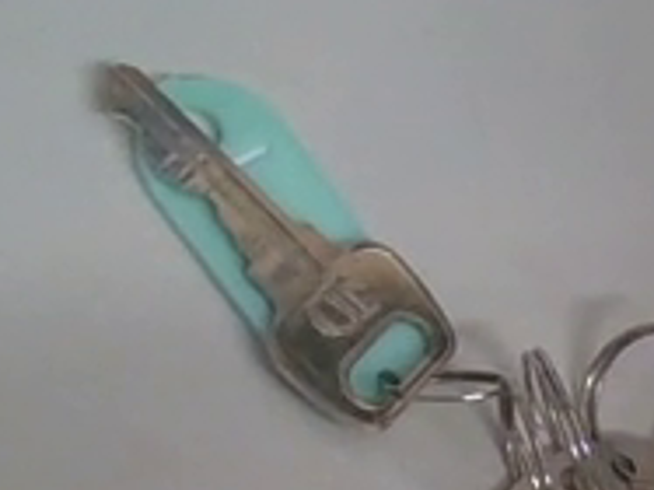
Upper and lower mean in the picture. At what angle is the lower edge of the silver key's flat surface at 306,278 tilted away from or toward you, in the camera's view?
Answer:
26 deg toward me.
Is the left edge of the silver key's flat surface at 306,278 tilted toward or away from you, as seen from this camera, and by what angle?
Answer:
25 deg toward me.
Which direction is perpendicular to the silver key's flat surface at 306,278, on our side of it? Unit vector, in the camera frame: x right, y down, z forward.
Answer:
(0.40, -0.43, -0.81)
